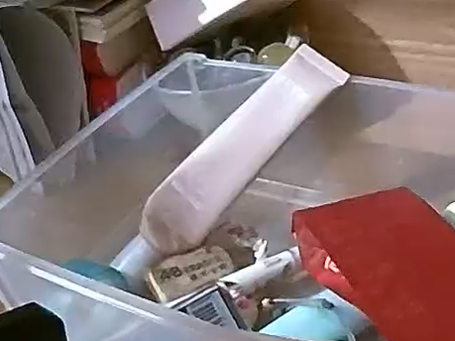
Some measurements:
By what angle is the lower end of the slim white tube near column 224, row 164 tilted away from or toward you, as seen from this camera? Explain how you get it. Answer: Ends: lower column 125, row 277; upper column 327, row 54
Axis, upper to lower (right, down, forward): x=-0.67, y=0.74, z=0.00
Result: 0°.
